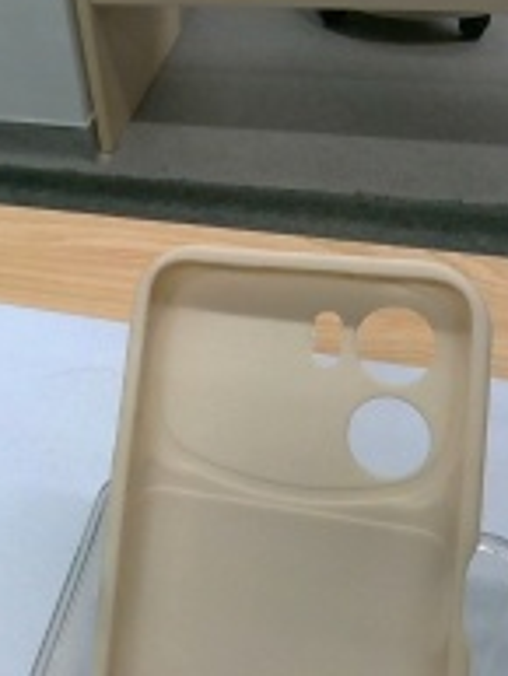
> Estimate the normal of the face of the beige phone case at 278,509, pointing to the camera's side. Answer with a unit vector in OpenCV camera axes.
(-0.06, -0.11, -0.99)
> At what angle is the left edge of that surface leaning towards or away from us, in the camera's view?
Away by 2 deg
